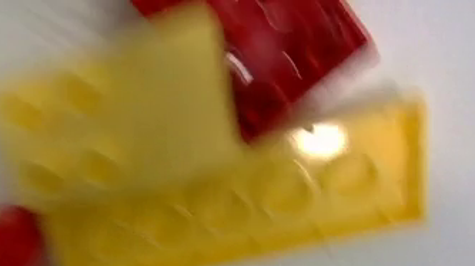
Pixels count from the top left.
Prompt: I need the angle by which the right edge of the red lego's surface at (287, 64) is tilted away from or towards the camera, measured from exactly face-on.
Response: 18 deg away from the camera.

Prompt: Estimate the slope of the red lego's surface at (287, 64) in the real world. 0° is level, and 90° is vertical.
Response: 7 deg.

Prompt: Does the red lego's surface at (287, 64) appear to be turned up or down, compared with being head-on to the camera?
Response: Down.

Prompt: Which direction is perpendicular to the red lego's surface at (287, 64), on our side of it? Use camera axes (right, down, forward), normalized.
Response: [0.25, 0.22, -0.94]

